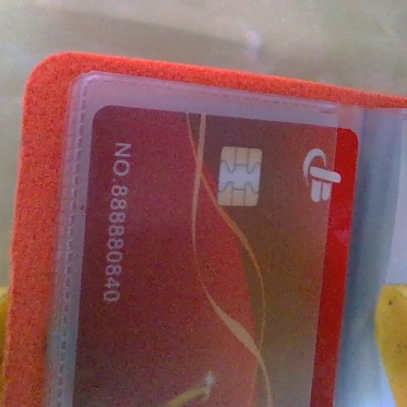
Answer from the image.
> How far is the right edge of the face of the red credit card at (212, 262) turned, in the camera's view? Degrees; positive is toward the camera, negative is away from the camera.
-18
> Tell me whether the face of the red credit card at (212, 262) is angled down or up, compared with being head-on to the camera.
Down.
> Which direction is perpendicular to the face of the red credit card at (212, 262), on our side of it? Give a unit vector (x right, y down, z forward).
(0.27, 0.21, -0.94)
